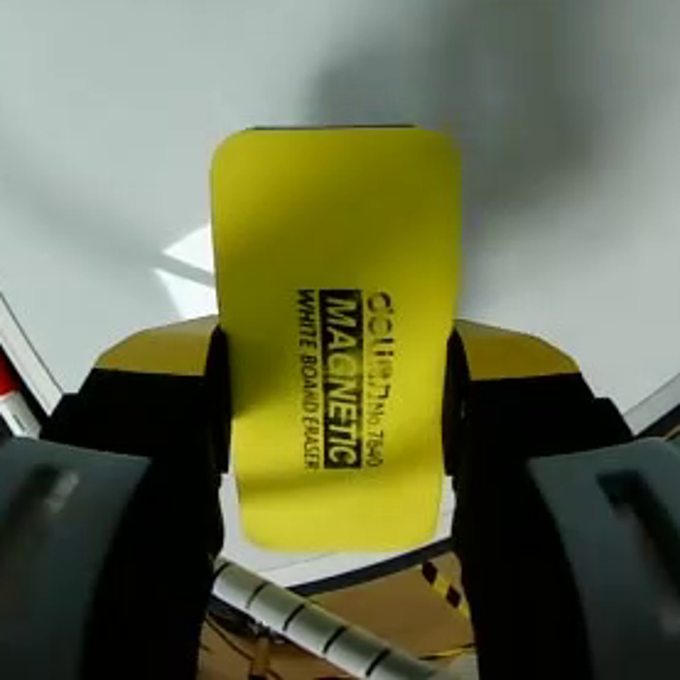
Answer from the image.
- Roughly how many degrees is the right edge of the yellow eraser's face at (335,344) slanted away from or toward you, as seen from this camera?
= Toward me by 1°.
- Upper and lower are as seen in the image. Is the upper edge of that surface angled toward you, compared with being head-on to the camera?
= Yes.
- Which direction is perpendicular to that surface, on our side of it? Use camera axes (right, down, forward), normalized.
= (-0.01, 0.36, -0.93)
